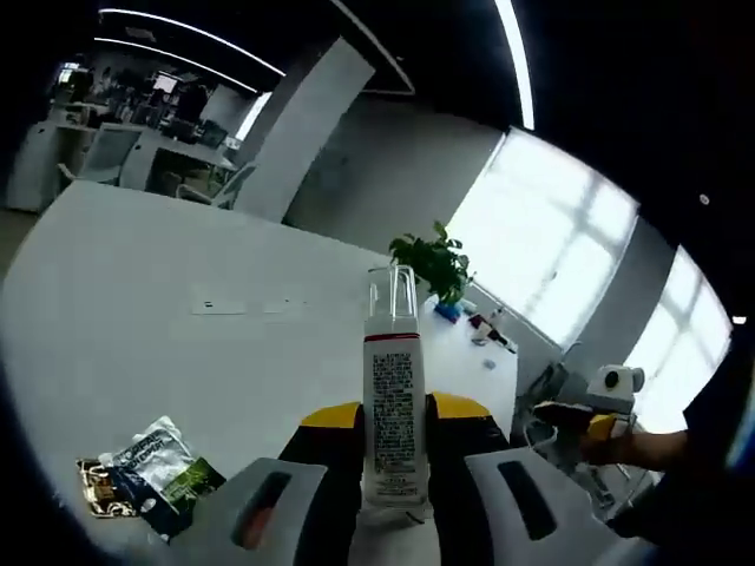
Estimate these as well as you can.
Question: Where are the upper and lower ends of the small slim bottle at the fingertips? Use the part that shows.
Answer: column 391, row 265 and column 395, row 507

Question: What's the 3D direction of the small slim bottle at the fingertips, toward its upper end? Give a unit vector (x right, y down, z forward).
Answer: x=0.00, y=-0.91, z=0.41

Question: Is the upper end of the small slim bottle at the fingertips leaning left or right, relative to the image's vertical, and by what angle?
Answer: 1° left

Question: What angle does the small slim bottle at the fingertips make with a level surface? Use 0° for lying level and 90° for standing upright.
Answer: 40°

